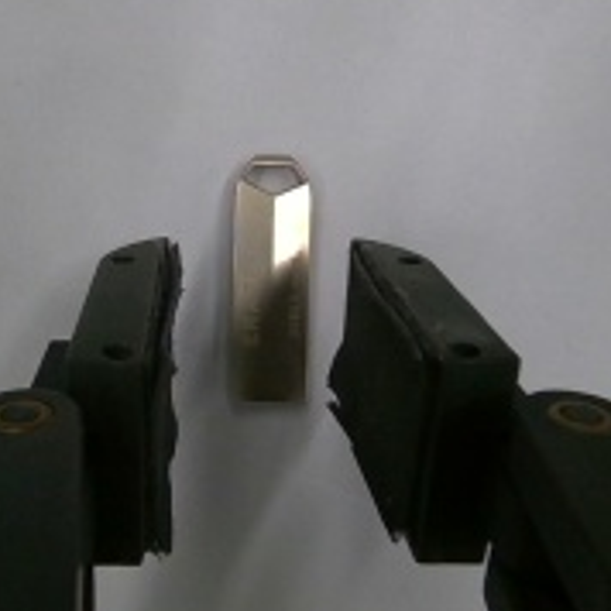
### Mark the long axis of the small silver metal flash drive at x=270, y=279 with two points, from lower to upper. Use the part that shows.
x=267, y=400 and x=274, y=156

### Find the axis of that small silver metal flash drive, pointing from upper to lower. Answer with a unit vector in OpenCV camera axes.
(-0.03, 1.00, -0.01)

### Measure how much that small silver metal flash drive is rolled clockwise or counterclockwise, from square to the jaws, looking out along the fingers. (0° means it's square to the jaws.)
2° CW

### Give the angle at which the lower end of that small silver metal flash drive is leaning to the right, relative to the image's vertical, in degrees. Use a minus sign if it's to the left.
-2

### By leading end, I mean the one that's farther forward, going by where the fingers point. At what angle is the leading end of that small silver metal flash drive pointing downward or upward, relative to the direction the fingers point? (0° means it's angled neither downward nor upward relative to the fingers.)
72° up

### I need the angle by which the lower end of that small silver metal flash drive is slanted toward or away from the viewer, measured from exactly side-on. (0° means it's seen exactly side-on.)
3° toward

